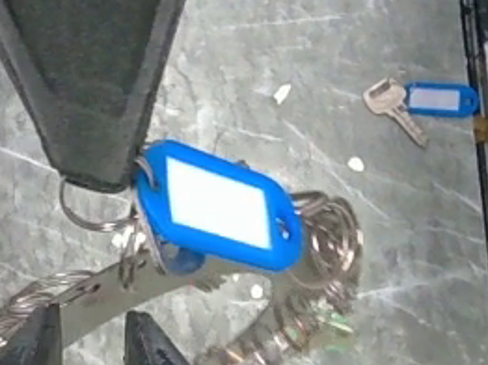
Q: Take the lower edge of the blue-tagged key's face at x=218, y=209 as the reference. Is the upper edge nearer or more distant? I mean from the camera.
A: more distant
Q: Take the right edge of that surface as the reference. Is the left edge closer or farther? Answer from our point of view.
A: closer
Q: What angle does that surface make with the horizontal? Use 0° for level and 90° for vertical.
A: 39 degrees
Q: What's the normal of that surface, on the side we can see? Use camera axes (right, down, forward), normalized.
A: (0.62, -0.42, -0.66)
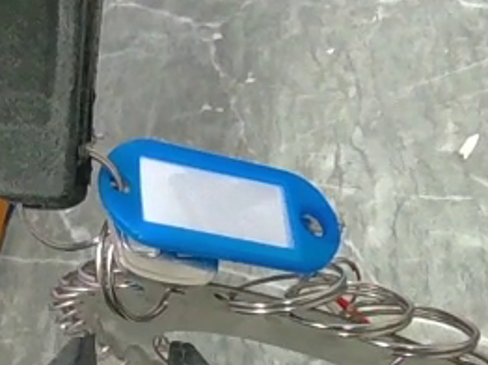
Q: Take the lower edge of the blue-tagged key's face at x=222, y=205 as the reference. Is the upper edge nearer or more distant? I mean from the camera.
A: more distant
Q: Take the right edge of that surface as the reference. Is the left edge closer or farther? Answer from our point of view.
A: closer
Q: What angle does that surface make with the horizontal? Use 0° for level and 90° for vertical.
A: 55 degrees
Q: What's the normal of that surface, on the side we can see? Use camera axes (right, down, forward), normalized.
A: (0.43, -0.51, -0.75)
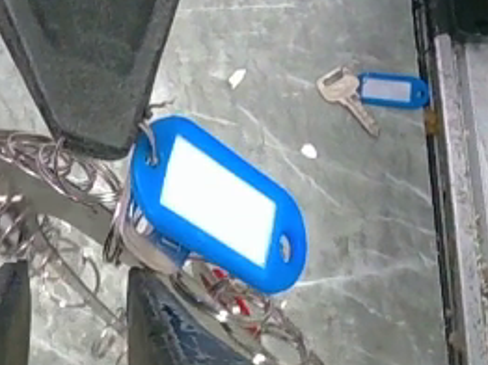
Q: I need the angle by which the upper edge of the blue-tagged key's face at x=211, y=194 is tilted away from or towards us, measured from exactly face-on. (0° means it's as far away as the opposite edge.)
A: away by 7 degrees
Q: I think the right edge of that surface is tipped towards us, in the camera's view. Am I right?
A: no
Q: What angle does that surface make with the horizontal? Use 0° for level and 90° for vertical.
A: 47 degrees
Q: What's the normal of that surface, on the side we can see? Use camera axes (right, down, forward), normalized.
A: (0.76, -0.10, -0.64)
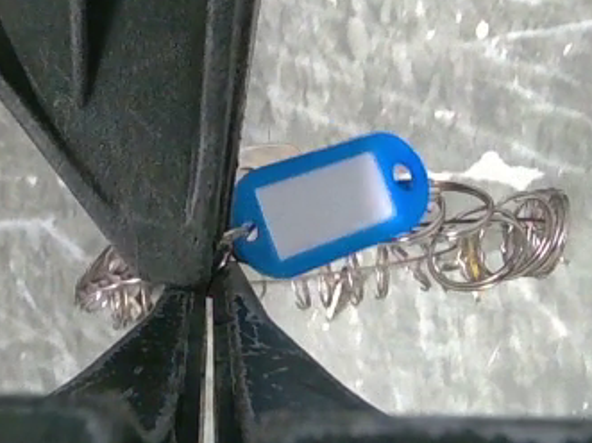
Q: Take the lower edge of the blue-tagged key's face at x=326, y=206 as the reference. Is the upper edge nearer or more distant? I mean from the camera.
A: more distant
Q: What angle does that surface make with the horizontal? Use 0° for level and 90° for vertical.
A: 30 degrees
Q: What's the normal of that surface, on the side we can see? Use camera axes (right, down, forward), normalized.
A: (0.17, -0.18, -0.97)
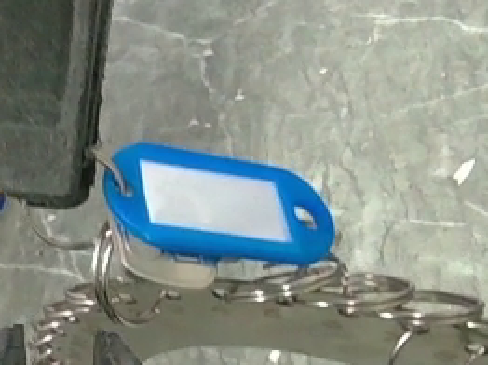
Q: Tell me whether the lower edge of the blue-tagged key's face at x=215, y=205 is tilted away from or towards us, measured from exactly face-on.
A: towards
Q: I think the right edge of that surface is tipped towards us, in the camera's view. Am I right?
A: no
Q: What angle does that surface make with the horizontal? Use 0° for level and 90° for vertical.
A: 50 degrees
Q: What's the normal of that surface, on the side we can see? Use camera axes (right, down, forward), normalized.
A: (0.40, -0.51, -0.77)
